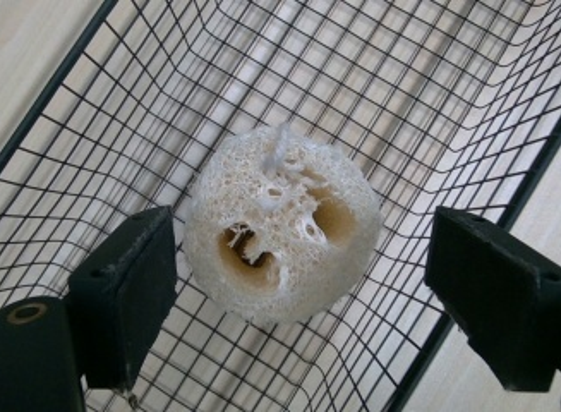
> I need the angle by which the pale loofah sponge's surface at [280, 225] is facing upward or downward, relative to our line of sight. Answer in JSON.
{"direction": "down", "degrees": 15}
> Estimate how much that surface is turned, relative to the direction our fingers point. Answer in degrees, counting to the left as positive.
-2
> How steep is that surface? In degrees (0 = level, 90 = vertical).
15°
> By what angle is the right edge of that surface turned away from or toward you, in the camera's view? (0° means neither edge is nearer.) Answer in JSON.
{"direction": "away", "degrees": 4}
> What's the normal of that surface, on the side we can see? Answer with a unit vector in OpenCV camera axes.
x=0.07, y=0.20, z=-0.98
